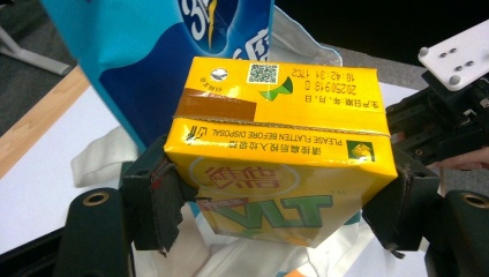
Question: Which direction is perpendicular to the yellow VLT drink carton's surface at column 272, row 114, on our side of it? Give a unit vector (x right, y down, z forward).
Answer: x=-0.03, y=-0.46, z=-0.89

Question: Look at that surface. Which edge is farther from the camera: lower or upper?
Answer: The upper edge

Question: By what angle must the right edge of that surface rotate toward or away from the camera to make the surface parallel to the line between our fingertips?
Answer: Turn it 2° away from the camera

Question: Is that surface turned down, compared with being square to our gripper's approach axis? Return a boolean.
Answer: False

